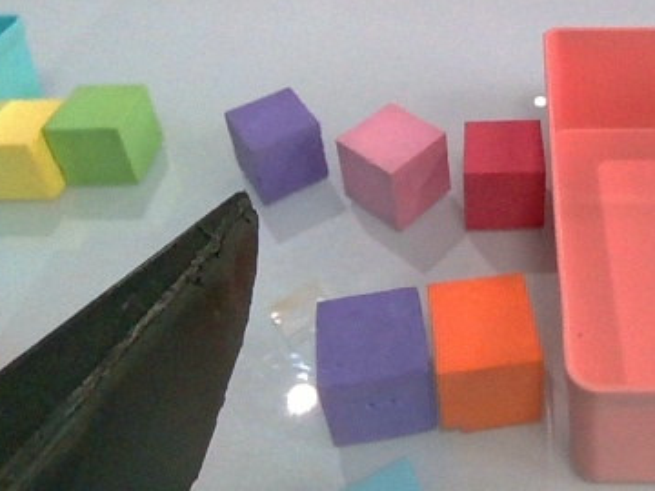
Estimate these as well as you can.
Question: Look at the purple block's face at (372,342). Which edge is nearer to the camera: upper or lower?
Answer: lower

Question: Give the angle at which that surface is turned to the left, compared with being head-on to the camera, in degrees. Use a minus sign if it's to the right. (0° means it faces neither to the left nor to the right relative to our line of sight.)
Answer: 9

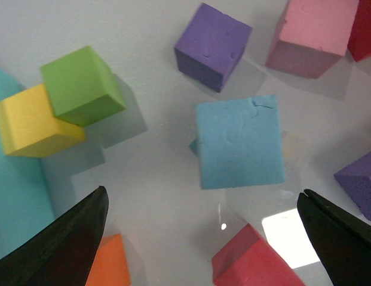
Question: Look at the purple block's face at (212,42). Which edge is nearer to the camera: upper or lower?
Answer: lower

